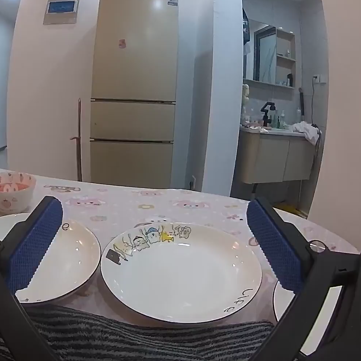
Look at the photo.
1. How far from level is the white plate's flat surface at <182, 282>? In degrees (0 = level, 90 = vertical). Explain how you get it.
Normal (right, down, forward): (0.09, -0.95, -0.31)
Up: (0.09, -0.95, -0.31)
Result: 0 degrees
